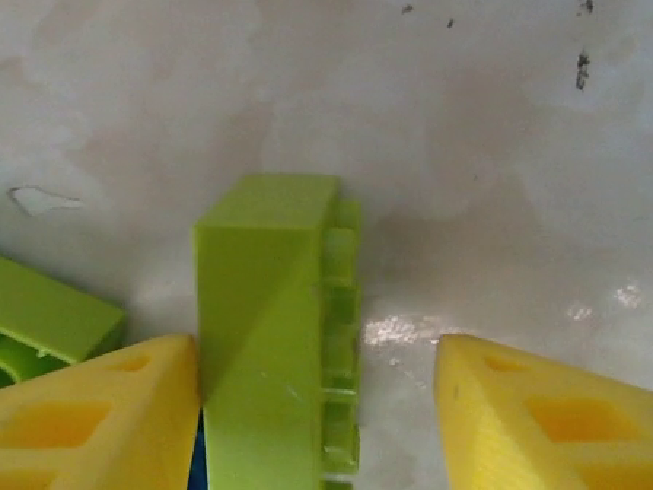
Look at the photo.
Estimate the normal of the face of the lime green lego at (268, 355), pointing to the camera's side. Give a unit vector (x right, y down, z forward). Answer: [-0.08, 0.36, -0.93]
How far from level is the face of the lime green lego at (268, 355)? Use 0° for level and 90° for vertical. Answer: 2°
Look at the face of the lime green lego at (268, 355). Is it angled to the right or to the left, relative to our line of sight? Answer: To the left
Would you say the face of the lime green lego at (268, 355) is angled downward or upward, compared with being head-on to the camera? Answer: Downward
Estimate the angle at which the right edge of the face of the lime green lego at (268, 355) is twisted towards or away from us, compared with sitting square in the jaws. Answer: 6° towards us
